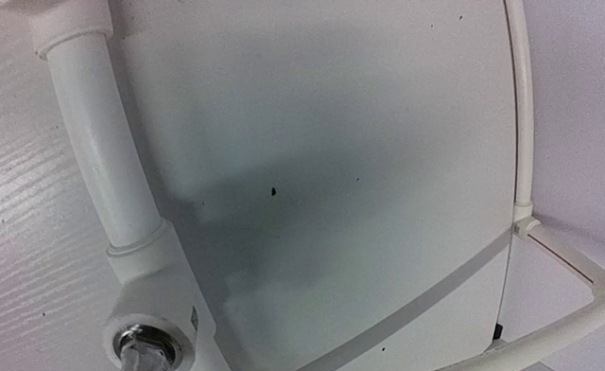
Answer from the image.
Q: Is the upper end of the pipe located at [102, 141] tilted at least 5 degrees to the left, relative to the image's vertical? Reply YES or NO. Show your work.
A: Ends: upper [74, 37]; lower [140, 241]
Result: YES
